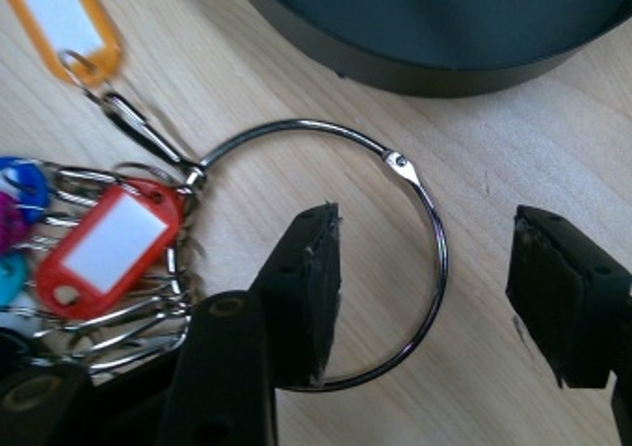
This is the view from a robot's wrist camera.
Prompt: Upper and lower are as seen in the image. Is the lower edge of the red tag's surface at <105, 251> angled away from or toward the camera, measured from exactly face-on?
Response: Away from the camera.

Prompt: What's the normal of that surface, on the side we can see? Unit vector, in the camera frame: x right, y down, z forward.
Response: [-0.05, 0.13, -0.99]

